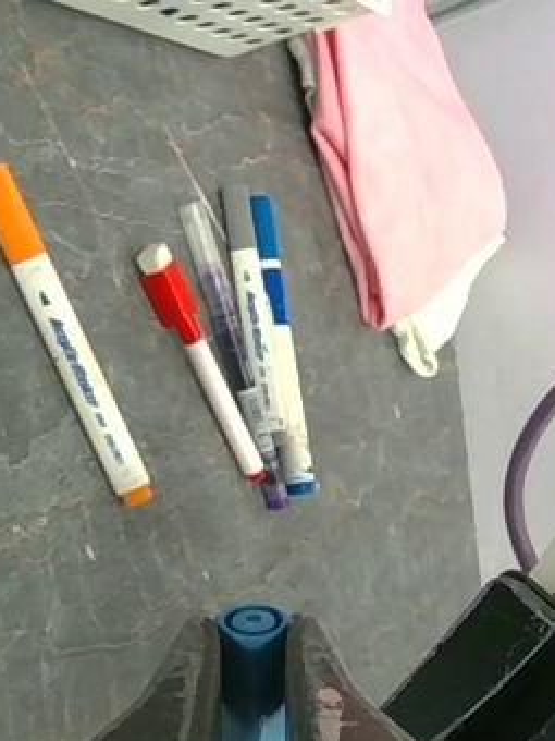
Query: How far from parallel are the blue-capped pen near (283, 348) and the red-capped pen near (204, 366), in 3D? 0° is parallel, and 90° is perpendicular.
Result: 38 degrees.
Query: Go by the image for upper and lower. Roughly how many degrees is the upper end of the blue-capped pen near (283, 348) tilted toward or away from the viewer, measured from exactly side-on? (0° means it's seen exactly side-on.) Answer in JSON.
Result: {"direction": "away", "degrees": 12}
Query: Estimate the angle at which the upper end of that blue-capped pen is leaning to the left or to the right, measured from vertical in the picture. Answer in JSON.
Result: {"direction": "left", "degrees": 8}
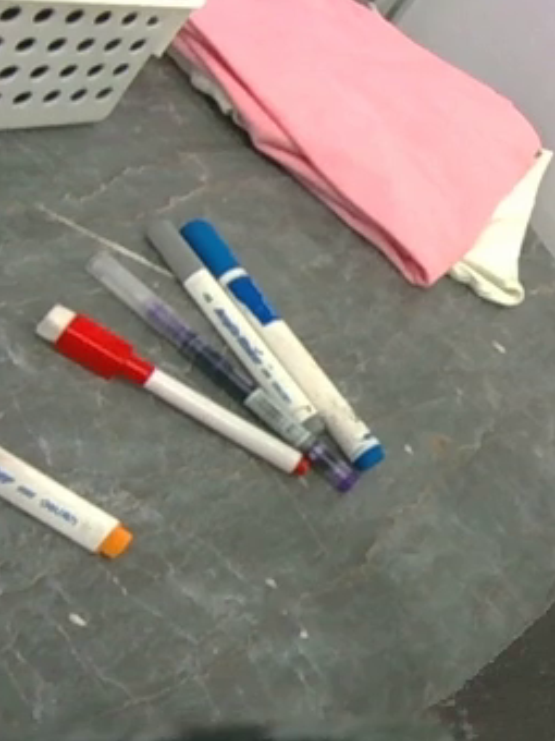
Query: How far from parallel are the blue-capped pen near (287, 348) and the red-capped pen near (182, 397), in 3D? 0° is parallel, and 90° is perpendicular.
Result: 36 degrees.
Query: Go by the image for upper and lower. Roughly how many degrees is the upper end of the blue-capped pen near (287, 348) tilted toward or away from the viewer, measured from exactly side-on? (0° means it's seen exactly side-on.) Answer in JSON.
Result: {"direction": "away", "degrees": 22}
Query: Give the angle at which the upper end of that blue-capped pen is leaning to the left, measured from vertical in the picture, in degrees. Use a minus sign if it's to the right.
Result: 37
